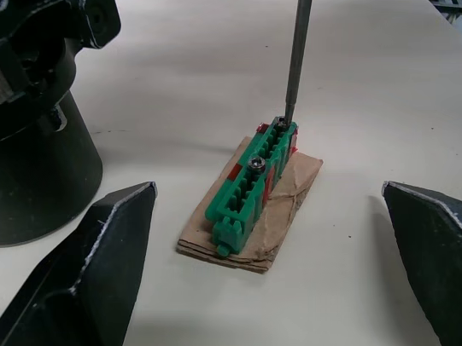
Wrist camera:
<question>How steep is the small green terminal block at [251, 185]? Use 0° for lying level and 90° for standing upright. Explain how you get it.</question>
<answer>Ends: lower [213, 251]; upper [287, 118]
Axis, upper to lower (right, down, forward): (-0.44, 0.72, -0.54)
Up: (-0.04, -0.67, -0.74)
Result: 4 degrees</answer>
